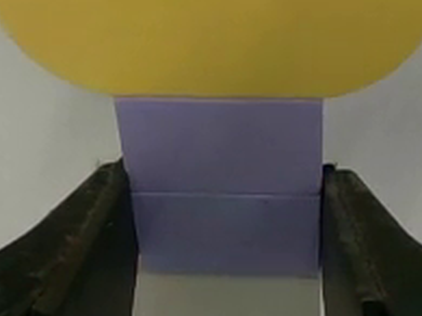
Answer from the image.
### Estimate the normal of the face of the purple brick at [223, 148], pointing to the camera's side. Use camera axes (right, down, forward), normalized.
x=-0.10, y=0.59, z=-0.80

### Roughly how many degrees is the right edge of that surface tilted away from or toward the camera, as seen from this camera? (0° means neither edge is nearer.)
6° toward

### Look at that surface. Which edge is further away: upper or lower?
Lower

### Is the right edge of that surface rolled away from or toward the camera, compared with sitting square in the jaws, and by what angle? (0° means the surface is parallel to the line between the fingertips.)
3° toward

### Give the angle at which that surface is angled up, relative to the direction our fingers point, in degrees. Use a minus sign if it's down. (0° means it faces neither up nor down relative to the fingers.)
19

